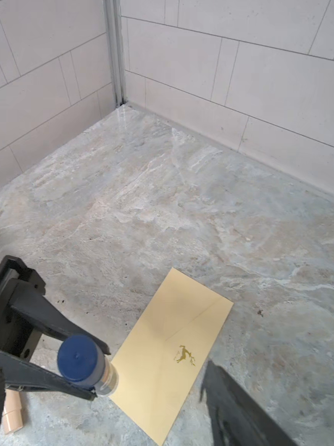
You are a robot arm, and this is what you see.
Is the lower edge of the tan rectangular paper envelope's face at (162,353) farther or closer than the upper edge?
closer

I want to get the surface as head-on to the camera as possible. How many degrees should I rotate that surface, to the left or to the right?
turn it 2° to the left

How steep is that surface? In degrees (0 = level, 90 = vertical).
1°

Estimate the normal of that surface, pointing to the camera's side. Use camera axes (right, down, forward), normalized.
x=0.03, y=-0.60, z=-0.80

